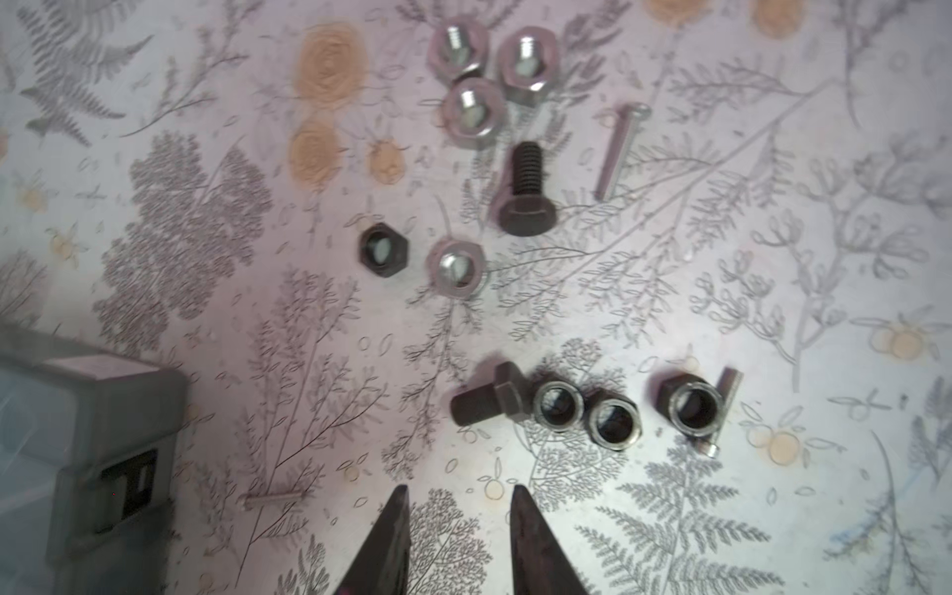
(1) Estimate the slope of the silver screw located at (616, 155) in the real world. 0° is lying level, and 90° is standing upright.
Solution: 0°
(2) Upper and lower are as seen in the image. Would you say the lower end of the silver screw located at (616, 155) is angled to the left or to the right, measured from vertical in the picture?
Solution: Left
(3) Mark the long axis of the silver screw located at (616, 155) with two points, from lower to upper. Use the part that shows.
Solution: (600, 202) and (635, 101)
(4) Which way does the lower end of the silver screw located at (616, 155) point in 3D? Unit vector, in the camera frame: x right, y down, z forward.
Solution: x=-0.33, y=0.94, z=0.04
